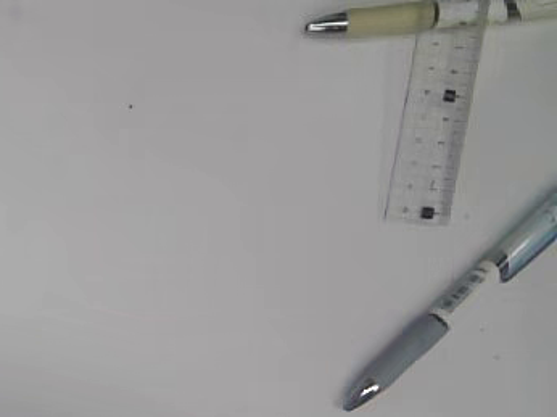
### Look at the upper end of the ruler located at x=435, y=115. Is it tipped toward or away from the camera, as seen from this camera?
away from the camera

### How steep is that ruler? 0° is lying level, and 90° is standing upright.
0°

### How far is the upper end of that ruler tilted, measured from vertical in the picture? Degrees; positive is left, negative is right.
-12

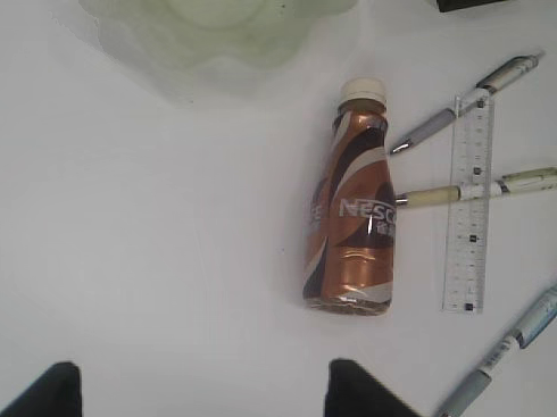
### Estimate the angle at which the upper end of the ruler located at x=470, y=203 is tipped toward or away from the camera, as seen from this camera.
away from the camera by 17°

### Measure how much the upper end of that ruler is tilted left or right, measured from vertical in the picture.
right by 3°

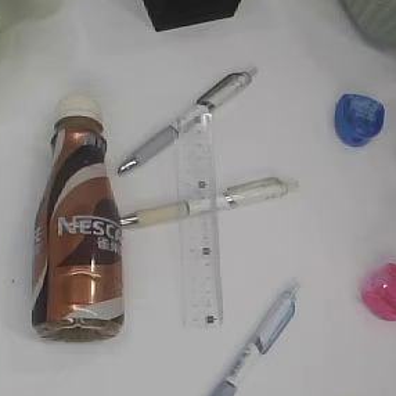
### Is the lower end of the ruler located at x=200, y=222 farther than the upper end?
no

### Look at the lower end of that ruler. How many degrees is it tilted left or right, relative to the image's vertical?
right by 3°

